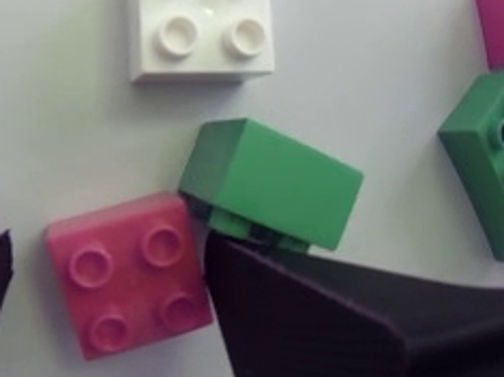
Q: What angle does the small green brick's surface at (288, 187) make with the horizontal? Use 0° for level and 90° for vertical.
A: 2°
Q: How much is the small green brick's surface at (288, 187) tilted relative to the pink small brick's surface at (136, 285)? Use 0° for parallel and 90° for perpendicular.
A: 2°
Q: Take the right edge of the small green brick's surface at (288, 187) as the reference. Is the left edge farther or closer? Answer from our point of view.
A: closer
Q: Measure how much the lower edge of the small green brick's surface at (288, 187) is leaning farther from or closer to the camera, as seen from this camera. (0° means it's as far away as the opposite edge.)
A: 5° farther from the camera
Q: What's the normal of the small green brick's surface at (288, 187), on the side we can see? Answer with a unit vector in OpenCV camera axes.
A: (0.36, 0.08, -0.93)
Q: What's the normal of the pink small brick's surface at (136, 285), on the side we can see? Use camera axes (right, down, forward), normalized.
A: (0.35, 0.06, -0.94)
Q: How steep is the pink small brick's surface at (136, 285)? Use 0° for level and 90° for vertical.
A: 4°
